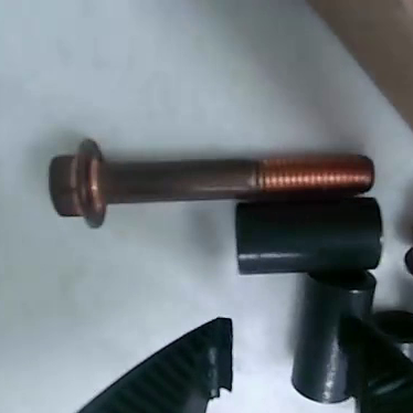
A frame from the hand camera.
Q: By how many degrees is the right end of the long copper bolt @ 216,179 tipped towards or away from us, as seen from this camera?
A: Towards by 2 degrees.
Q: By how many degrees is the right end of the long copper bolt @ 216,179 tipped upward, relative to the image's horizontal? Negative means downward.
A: 2
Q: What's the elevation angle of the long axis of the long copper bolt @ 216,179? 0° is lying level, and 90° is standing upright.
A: 4 degrees.
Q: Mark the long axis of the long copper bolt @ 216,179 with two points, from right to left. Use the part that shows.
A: 373,174 and 48,185
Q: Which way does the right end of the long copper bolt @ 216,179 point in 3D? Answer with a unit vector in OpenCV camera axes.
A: [1.00, -0.04, -0.05]
